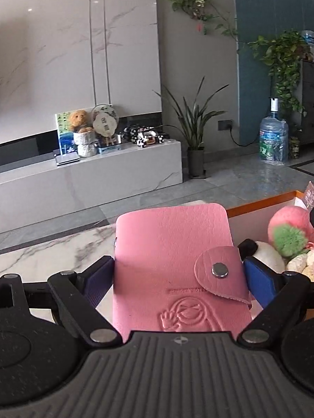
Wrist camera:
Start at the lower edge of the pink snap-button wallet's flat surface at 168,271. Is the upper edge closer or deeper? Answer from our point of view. Deeper.
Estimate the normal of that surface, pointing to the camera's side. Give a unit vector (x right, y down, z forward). (-0.11, -0.60, -0.79)
